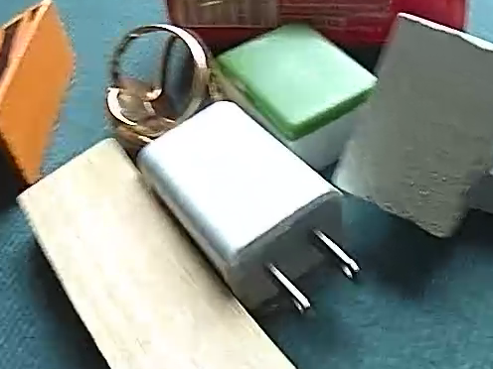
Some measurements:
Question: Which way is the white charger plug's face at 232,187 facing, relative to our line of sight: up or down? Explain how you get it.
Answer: Normal (right, down, forward): [-0.21, -0.65, -0.73]
Result: Up

